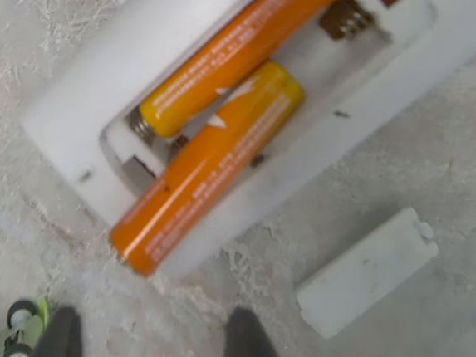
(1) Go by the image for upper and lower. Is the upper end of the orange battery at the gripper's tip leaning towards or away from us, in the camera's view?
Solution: towards us
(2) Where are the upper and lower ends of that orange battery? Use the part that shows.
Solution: column 287, row 72 and column 126, row 260
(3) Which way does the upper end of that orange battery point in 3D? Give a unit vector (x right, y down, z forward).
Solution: [0.68, -0.72, -0.18]
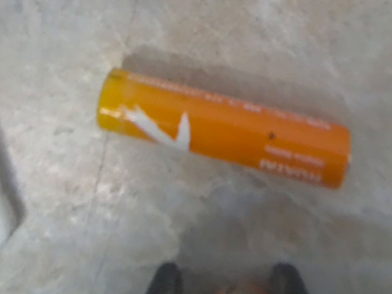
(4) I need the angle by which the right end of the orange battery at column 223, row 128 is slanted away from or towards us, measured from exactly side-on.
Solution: 0 degrees
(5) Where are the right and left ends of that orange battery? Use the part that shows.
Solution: column 349, row 162 and column 100, row 95
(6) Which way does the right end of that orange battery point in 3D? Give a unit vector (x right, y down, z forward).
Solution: [0.97, 0.25, -0.05]
